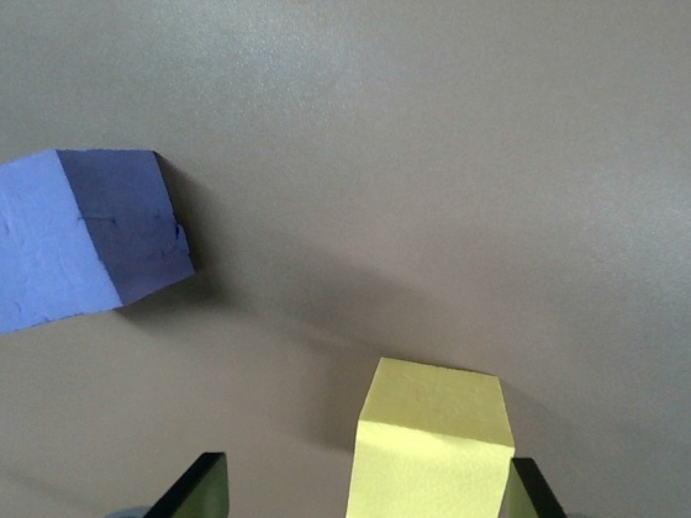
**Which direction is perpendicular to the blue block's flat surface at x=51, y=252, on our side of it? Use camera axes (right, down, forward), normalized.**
[-0.20, 0.19, -0.96]

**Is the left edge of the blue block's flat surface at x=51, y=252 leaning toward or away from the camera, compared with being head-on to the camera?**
away from the camera

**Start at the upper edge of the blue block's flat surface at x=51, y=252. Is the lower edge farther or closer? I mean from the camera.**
farther

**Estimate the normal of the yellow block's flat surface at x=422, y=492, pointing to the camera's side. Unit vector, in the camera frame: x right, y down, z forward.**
[-0.22, 0.18, -0.96]

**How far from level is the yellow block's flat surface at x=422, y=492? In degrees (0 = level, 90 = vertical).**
0°

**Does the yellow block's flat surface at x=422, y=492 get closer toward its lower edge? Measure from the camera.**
no

